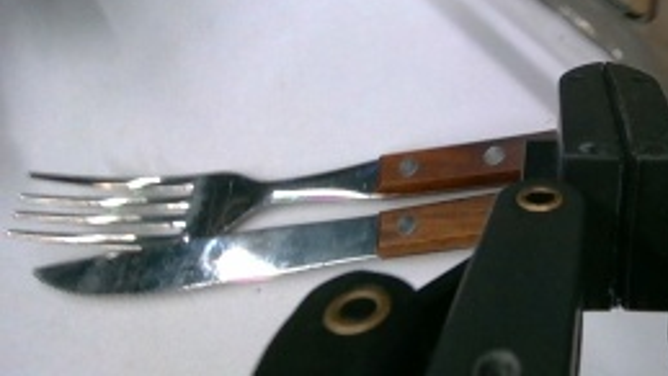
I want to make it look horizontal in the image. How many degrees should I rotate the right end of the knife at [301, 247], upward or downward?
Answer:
turn it down by 9°
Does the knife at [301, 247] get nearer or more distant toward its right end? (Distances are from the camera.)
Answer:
nearer
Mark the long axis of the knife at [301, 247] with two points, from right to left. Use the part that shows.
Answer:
[496, 216] and [35, 290]
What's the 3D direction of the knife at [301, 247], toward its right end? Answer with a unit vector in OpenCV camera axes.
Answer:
[0.89, -0.12, -0.44]
